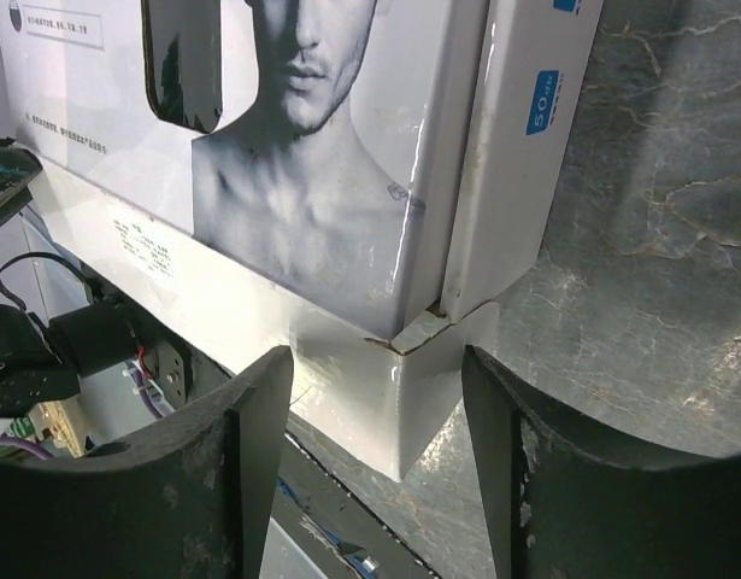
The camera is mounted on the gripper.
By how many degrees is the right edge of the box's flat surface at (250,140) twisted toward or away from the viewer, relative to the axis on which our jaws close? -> 38 degrees toward
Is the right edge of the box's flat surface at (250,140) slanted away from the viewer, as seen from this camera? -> no
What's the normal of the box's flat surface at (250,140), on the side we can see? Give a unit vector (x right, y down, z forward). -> (-0.64, 0.23, -0.73)
